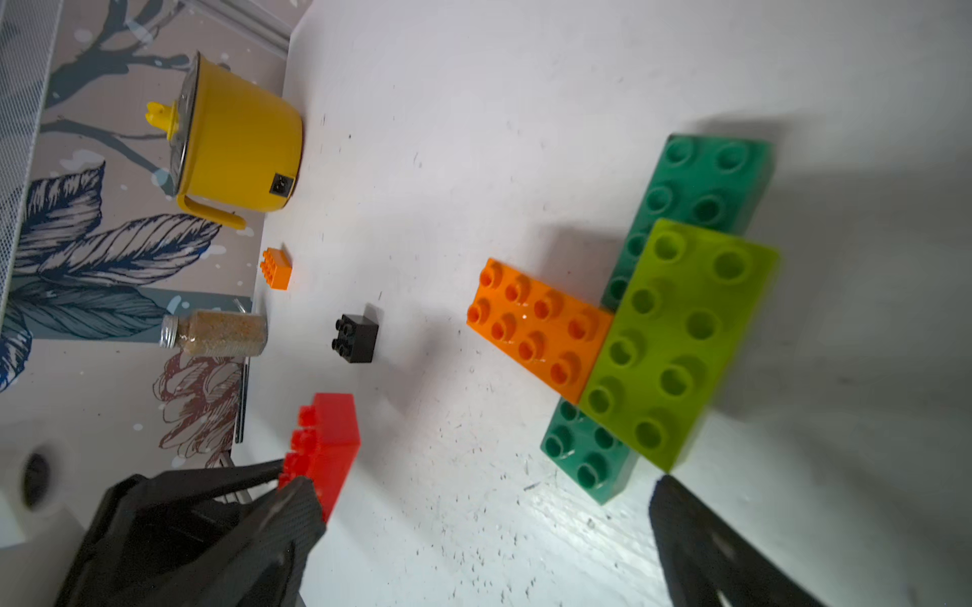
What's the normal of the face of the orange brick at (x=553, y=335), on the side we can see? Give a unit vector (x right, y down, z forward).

(-0.69, -0.09, -0.72)

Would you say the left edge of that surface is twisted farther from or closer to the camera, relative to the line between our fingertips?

Farther

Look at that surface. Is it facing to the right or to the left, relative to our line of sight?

Left

